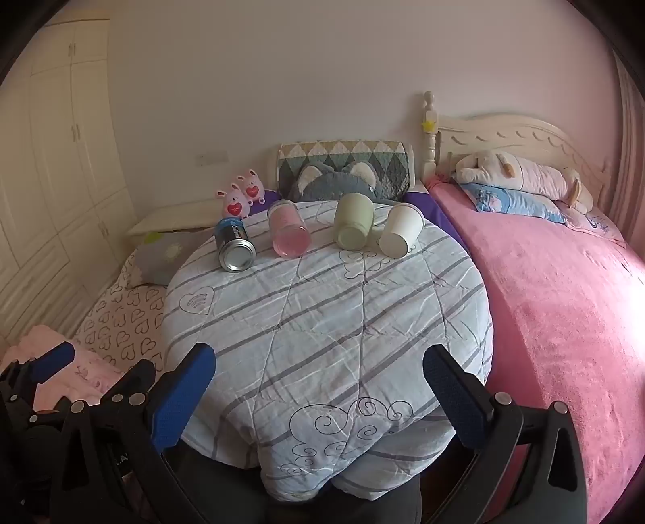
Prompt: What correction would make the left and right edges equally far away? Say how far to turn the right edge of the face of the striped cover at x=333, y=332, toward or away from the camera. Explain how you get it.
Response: Normal (right, down, forward): [-0.07, -0.82, -0.57]
Result: Turn it 3° away from the camera.

